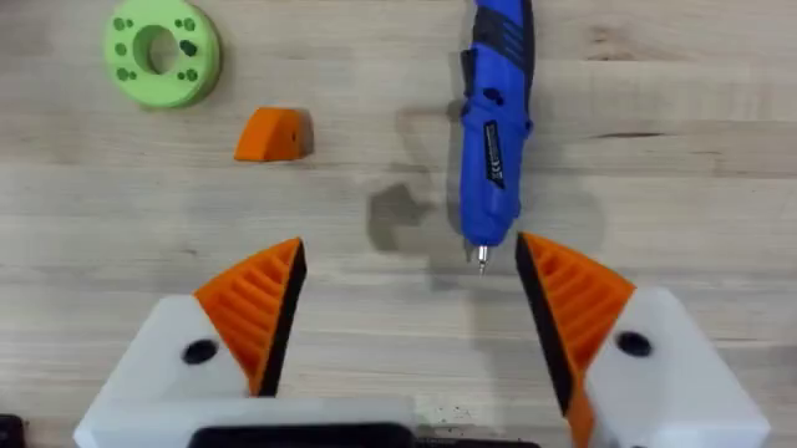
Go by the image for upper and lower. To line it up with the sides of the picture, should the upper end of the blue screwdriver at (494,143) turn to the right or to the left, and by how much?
Turn it left by 5°
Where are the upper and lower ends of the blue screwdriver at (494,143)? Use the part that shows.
(507,0) and (482,273)
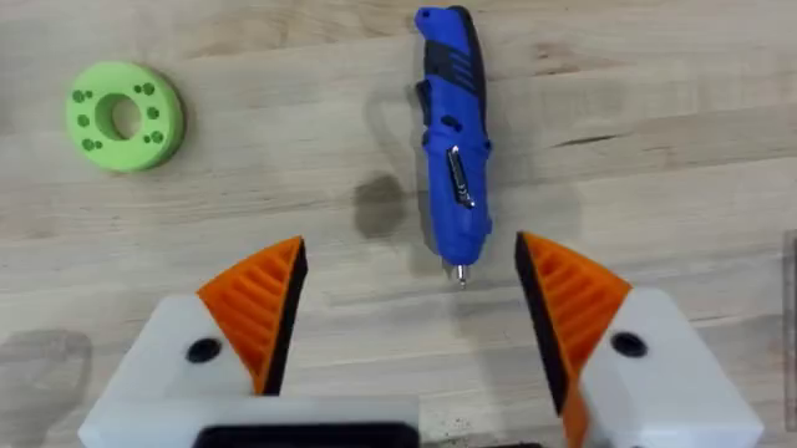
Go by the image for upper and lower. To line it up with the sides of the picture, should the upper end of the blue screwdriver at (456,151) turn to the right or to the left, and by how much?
Turn it right by 3°
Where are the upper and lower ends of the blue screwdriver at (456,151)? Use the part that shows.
(447,4) and (464,286)
